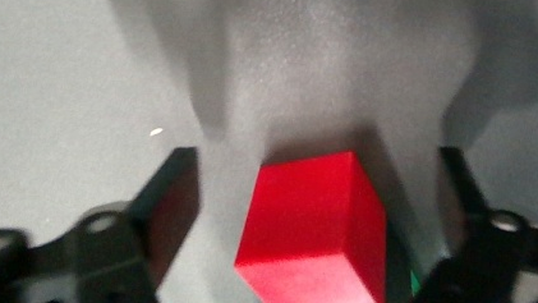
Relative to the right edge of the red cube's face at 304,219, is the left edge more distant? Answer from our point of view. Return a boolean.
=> true
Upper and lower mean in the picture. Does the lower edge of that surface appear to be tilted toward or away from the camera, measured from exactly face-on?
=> toward
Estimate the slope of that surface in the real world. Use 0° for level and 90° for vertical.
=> 88 deg
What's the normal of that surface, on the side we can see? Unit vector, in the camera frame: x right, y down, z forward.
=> (-0.38, -0.65, -0.65)
